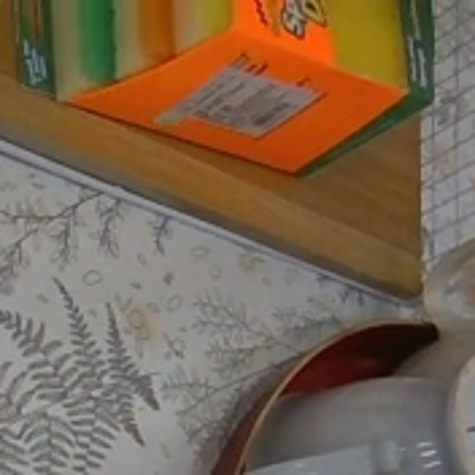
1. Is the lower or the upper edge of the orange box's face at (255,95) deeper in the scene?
lower
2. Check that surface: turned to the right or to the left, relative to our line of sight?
right
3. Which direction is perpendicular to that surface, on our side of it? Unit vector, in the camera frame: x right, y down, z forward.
x=0.11, y=0.92, z=-0.39
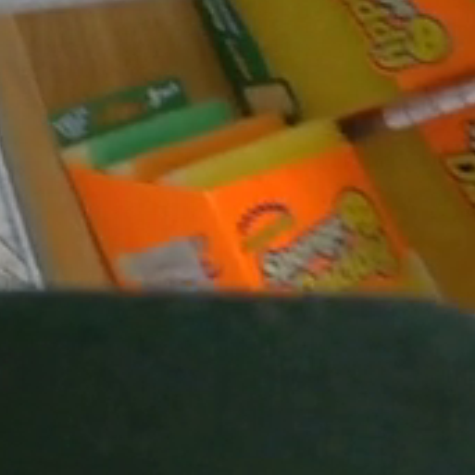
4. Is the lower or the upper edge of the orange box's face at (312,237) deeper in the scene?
upper
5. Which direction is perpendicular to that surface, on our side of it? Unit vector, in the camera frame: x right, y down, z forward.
x=0.64, y=-0.21, z=-0.74
